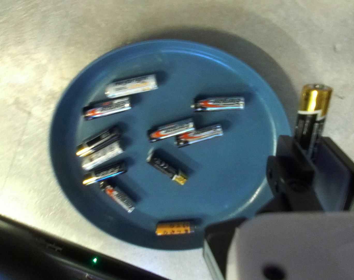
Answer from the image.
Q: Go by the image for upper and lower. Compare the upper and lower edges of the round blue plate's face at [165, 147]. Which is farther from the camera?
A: Lower
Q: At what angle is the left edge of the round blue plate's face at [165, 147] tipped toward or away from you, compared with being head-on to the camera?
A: 4° away
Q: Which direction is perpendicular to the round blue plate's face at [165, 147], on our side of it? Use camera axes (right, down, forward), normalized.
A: x=-0.03, y=0.46, z=-0.89
